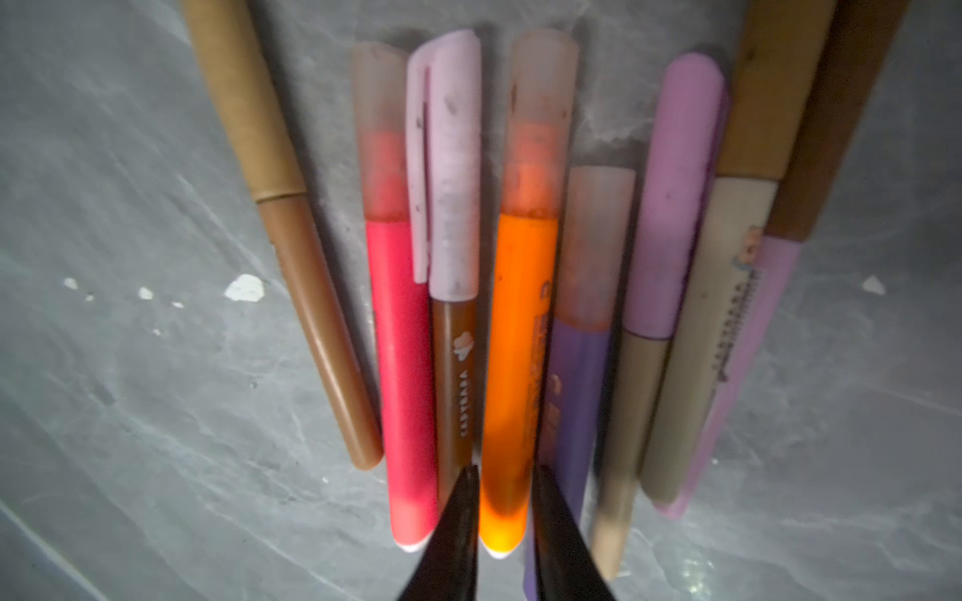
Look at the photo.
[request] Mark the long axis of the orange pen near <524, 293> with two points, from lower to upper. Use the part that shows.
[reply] <500, 558> and <549, 29>
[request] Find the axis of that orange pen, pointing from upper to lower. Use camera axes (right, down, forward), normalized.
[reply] [-0.07, 0.96, 0.26]
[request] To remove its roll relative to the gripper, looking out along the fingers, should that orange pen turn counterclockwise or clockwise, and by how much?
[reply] Turn it 5 deg counterclockwise.
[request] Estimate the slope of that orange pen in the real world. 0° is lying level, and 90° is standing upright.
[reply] 3 deg.
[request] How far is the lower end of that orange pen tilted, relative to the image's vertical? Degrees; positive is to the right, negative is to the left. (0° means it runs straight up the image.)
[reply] -5
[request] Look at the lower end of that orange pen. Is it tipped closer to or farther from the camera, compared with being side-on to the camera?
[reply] Farther from the camera.
